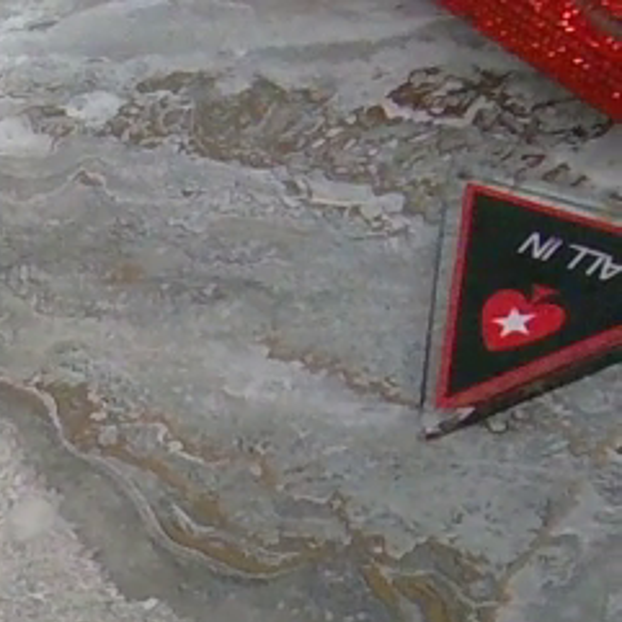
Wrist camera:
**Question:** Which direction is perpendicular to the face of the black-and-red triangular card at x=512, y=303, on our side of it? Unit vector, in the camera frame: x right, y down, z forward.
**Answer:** [-0.14, -0.58, -0.81]

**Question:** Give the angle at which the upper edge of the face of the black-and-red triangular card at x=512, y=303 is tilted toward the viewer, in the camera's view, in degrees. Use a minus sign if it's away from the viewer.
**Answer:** -35

